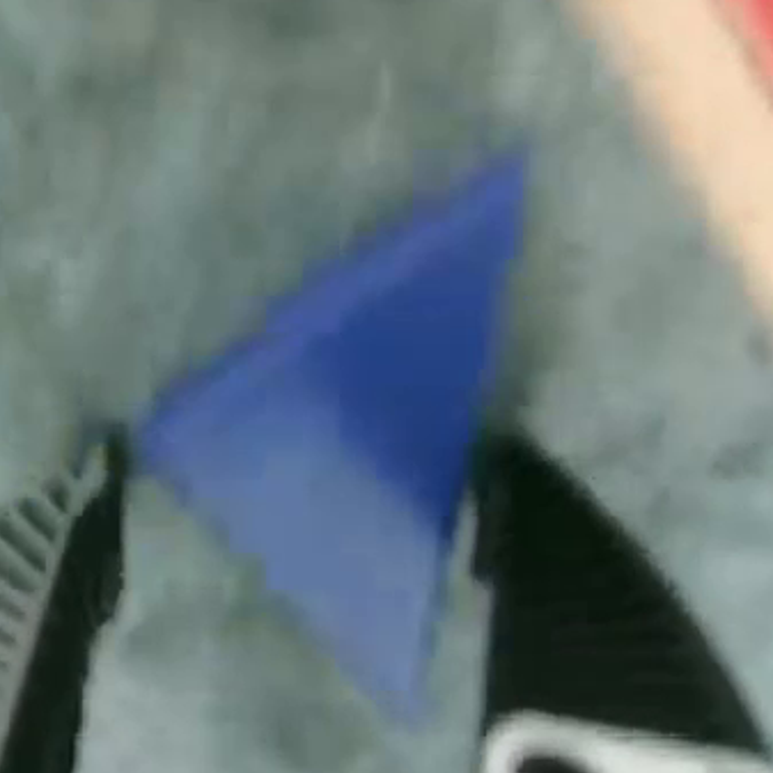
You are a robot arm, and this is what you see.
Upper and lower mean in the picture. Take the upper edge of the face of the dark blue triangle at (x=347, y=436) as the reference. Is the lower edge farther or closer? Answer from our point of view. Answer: Farther
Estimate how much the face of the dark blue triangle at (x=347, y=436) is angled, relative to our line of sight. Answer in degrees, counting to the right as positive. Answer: 11
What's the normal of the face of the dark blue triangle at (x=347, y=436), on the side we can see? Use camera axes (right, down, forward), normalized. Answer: [0.18, 0.55, -0.81]
